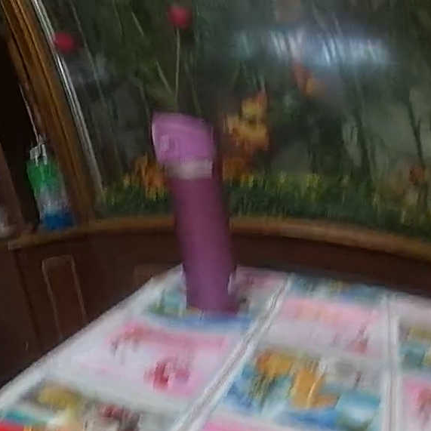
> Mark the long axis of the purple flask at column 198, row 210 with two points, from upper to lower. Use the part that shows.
column 176, row 111 and column 212, row 312
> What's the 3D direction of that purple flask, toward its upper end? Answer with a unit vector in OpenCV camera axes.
(-0.09, -0.99, -0.15)
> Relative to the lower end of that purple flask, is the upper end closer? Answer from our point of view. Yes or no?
Yes.
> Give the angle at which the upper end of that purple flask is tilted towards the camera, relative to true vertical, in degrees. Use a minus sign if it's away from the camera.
1
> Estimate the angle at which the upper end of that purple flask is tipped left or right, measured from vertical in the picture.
Left by 10°.
